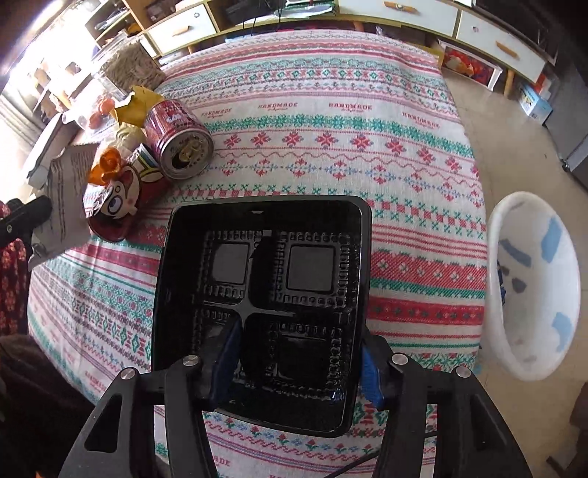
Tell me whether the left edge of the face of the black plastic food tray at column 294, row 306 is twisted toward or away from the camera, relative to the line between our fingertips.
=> away from the camera
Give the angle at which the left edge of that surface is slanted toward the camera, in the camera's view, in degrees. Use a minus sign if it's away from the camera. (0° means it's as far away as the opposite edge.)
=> -12
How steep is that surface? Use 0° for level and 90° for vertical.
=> 4 deg
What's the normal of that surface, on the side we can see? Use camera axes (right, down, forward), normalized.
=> (-0.21, -0.32, -0.92)
